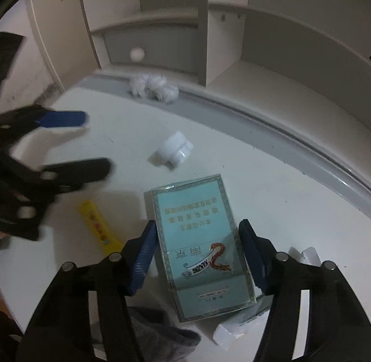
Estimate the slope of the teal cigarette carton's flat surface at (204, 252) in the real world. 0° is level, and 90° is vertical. 4 deg
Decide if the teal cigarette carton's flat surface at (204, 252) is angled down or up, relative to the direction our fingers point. Up
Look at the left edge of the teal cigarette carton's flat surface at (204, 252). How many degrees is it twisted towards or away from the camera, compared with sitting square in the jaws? Away by 1 deg
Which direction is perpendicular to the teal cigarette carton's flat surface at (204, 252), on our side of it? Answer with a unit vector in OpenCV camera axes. [-0.09, -0.40, -0.91]
